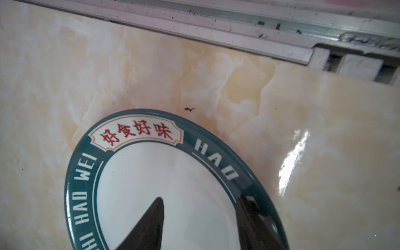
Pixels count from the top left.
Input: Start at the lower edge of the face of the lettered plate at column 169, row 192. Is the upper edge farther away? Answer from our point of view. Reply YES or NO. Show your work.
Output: Normal (right, down, forward): [-0.31, 0.12, -0.94]
Result: NO
